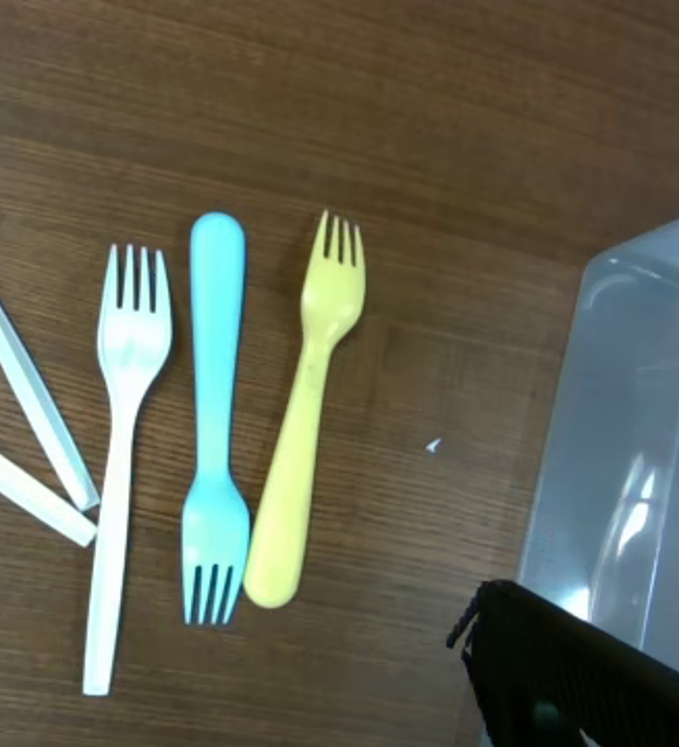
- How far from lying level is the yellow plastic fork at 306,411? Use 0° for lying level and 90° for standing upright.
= 3°
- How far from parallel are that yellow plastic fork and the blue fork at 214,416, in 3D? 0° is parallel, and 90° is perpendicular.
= 13°
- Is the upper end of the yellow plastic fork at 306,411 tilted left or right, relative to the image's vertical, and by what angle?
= 12° right
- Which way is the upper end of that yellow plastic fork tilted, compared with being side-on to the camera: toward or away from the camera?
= away
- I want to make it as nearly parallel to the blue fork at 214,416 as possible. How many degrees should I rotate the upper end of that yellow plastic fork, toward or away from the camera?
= turn it 1° toward the camera
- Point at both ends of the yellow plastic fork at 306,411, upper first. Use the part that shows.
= 347,215 and 263,607
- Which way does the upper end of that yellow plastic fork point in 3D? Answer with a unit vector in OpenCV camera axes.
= x=0.19, y=-0.96, z=0.20
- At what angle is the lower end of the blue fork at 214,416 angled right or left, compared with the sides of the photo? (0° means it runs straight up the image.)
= 0°
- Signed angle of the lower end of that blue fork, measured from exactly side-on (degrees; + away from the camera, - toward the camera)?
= -7
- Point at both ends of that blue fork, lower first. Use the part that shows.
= 213,624 and 215,214
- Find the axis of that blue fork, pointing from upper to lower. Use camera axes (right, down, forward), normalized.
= x=0.03, y=0.99, z=-0.17
